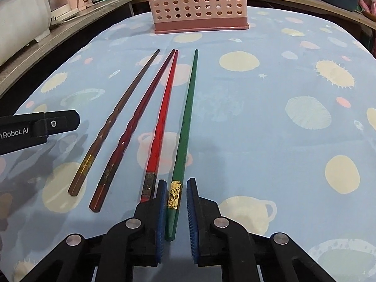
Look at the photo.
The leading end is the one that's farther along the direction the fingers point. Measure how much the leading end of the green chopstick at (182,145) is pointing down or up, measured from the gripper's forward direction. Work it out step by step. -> Ends: upper (197,49); lower (167,240)
Axis, lower to upper (right, down, forward): x=0.10, y=-0.77, z=0.63
Fingers: x=-0.05, y=-0.27, z=0.96
Result: 36 deg up
